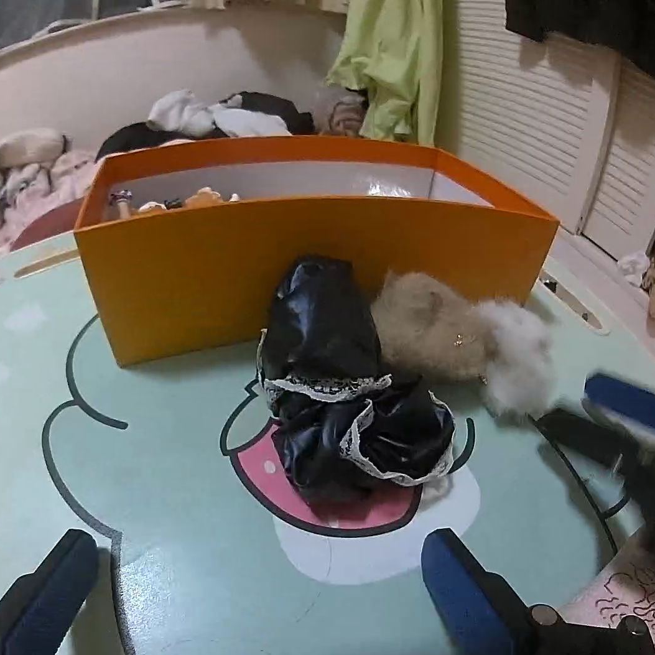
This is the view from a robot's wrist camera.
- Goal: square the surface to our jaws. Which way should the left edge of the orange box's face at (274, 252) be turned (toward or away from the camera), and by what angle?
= Turn it 14° away from the camera.
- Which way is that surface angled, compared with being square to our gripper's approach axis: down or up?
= Down.
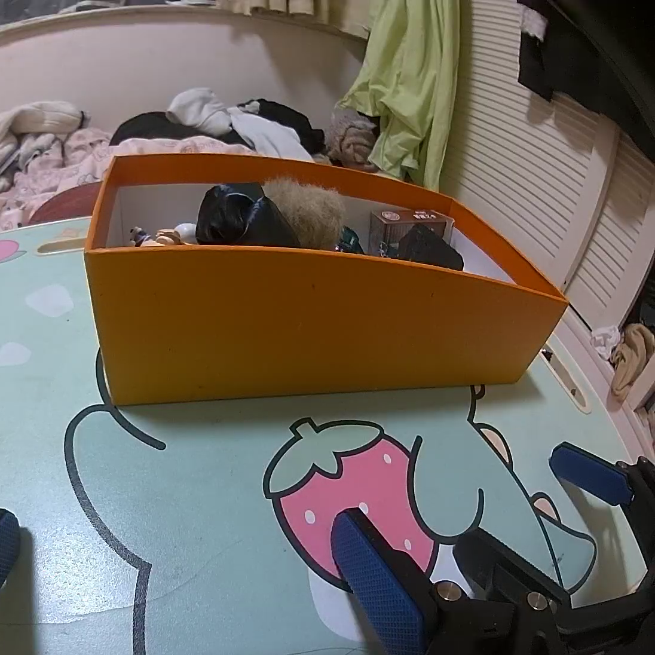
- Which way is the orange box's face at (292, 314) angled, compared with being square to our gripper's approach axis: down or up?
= Down.
